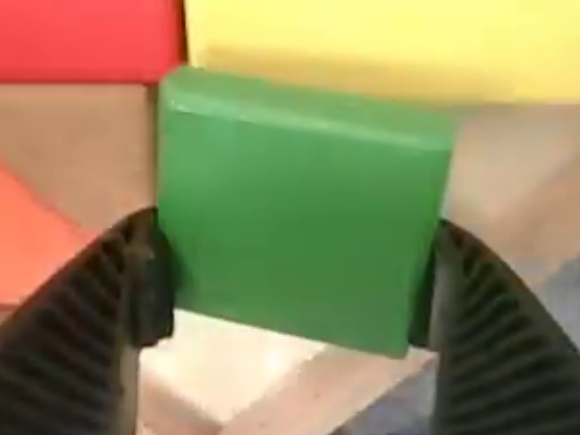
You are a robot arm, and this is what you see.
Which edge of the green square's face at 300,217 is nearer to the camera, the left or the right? right
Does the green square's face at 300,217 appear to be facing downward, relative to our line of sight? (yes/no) yes
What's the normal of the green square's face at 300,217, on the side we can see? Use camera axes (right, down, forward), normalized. [-0.16, 0.58, -0.80]
